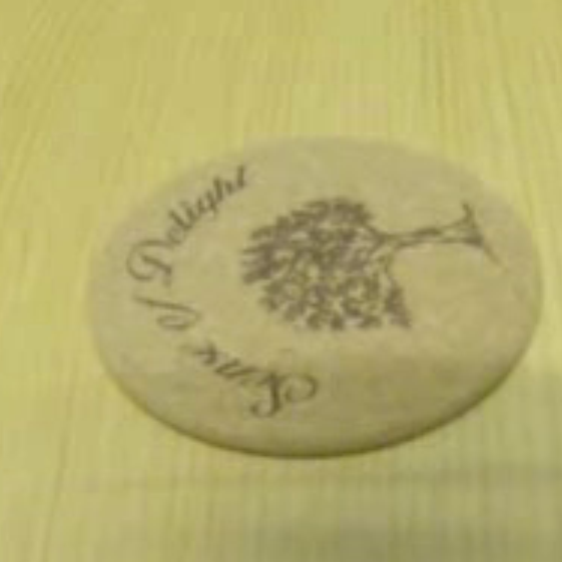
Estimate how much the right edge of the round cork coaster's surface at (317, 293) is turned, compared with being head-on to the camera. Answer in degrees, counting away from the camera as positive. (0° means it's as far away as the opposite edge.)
-5
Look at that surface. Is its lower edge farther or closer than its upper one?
Closer.
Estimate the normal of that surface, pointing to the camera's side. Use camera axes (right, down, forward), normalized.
(-0.10, -0.65, -0.76)
